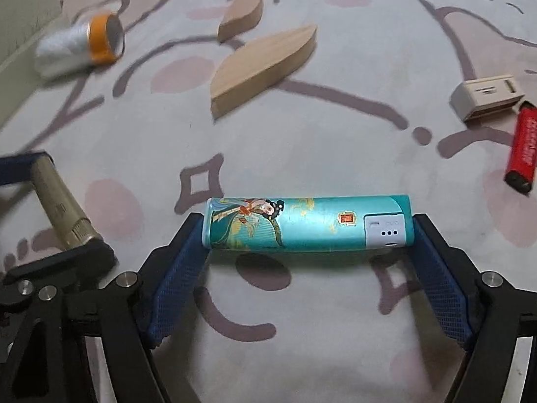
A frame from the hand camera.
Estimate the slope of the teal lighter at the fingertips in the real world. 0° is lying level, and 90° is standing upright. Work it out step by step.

Ends: right x=413, y=221; left x=202, y=222
Axis, left to right (right, down, forward): x=0.99, y=0.01, z=-0.14
Up: x=-0.09, y=-0.47, z=-0.88
Result: 1 deg.

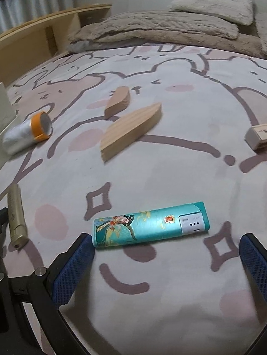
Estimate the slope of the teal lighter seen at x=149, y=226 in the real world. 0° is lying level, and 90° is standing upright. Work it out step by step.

Ends: right x=207, y=215; left x=91, y=235
Axis, left to right (right, down, forward): x=0.97, y=-0.19, z=-0.13
Up: x=-0.21, y=-0.62, z=-0.76
Result: 0 deg.

